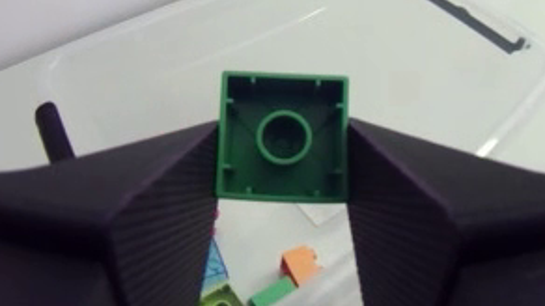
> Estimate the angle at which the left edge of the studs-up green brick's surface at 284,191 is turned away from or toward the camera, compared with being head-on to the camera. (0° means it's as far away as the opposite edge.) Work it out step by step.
Normal (right, down, forward): (-0.04, -0.15, -0.99)
Result: 0 deg
